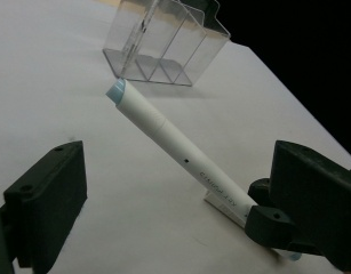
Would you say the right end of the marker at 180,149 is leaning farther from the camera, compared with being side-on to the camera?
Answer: Yes.
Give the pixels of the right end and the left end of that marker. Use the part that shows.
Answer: 255,215 and 110,87
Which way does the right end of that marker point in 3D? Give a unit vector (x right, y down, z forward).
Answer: [0.71, 0.64, 0.31]
